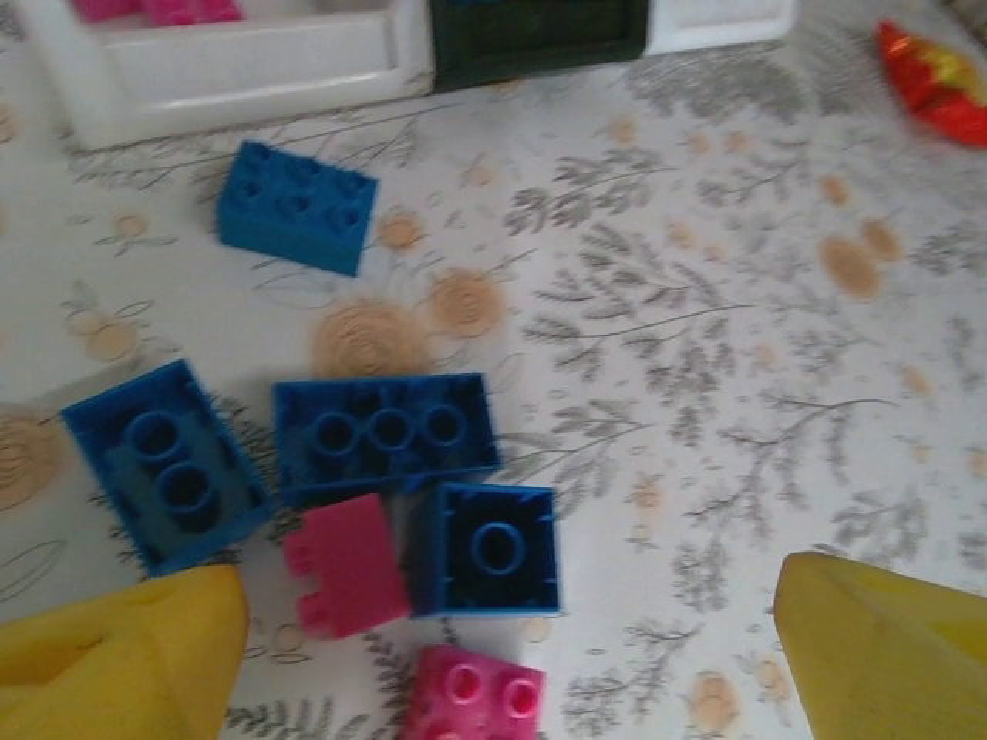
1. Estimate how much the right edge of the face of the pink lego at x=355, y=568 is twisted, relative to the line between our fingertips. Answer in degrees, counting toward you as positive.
-18
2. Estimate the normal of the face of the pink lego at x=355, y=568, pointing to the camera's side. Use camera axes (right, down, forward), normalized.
(0.29, -0.39, -0.87)
